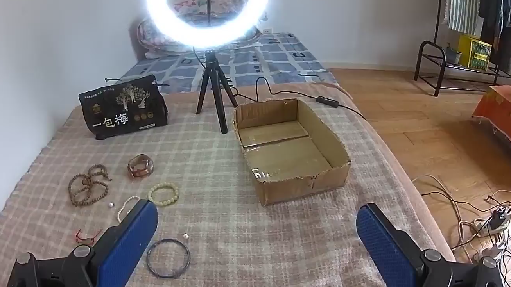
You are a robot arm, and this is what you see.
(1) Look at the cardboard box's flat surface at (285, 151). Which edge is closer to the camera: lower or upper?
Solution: Lower.
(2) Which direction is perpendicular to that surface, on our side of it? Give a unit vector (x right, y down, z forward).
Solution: (-0.05, -0.81, -0.59)
